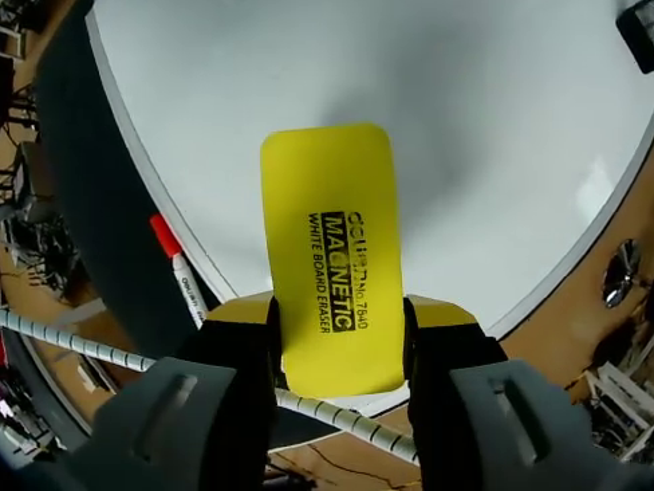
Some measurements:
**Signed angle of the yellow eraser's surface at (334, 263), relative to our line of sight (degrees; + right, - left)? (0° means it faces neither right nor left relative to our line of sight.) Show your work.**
Normal (right, down, forward): (-0.04, 0.10, -0.99)
Result: -1

